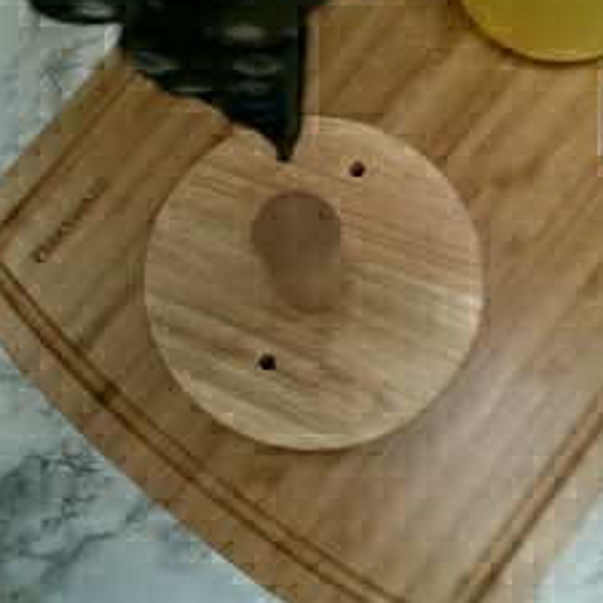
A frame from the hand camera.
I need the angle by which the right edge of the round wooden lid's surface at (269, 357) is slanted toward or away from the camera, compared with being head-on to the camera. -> toward the camera by 7°
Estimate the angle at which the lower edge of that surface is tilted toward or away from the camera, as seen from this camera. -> toward the camera by 7°
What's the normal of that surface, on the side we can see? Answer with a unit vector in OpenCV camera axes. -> [-0.08, -0.20, -0.98]
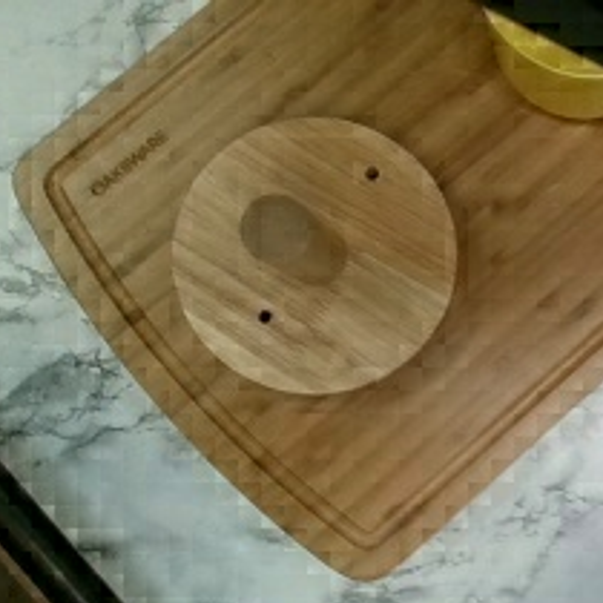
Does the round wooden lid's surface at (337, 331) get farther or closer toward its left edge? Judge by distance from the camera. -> farther
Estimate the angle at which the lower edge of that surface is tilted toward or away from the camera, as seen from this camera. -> toward the camera by 5°
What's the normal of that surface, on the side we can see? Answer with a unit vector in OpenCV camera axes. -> [-0.25, -0.11, -0.96]
